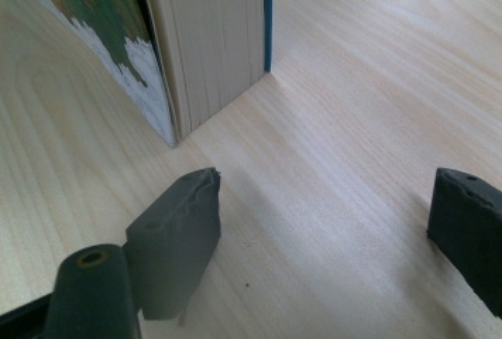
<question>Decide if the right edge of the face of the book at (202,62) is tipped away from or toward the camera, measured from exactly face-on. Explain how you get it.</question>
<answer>Normal (right, down, forward): x=0.69, y=0.56, z=-0.46
Result: away</answer>
